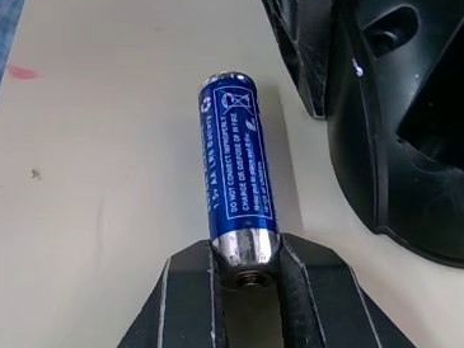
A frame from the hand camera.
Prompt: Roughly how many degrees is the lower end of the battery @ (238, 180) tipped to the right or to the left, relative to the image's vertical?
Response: 7 degrees right.

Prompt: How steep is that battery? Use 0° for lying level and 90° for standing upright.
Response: 1 degree.

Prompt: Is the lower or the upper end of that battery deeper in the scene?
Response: Upper.

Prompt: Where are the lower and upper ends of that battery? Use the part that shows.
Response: (251, 286) and (226, 72)

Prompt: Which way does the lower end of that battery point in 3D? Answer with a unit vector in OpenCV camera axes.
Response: (0.10, 0.84, -0.54)

